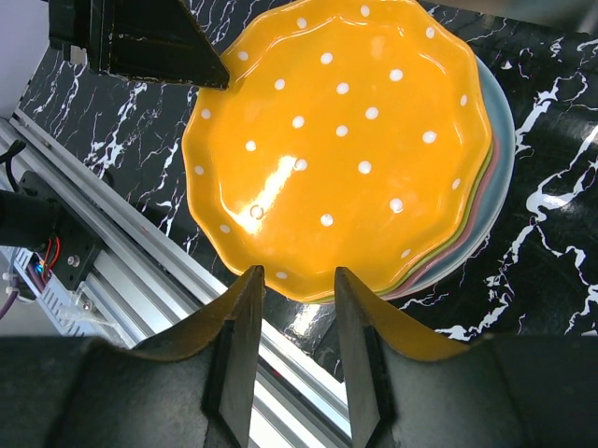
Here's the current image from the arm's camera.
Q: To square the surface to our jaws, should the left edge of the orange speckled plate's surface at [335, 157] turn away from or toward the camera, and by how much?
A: turn it 20° toward the camera
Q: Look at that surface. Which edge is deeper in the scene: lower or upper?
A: the upper edge
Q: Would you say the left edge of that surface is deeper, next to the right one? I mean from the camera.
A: yes
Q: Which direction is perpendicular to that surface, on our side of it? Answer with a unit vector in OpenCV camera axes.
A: (-0.36, -0.08, -0.93)
